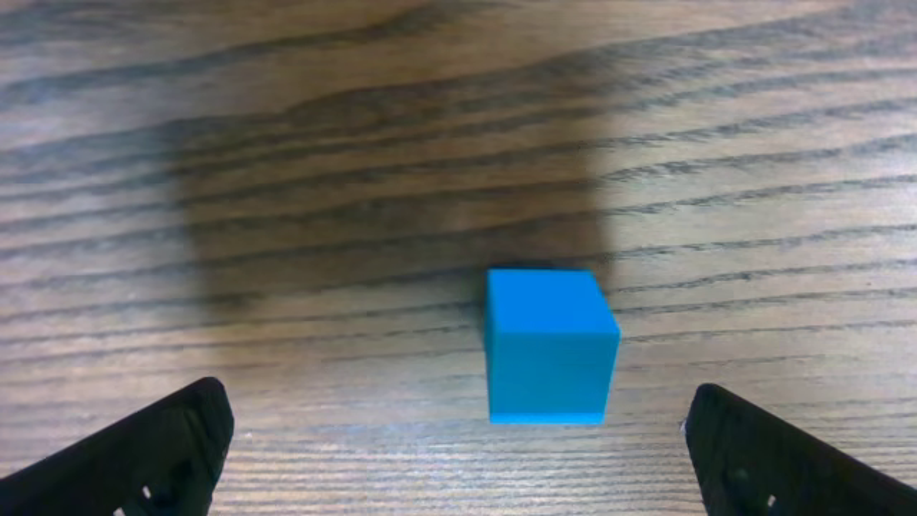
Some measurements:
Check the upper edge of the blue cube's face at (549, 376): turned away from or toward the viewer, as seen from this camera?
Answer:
toward
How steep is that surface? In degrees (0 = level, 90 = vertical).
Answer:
7 degrees
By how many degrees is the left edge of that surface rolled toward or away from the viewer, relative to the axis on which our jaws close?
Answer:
3 degrees toward
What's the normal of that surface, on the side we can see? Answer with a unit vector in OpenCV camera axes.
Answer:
[-0.03, 0.33, -0.94]
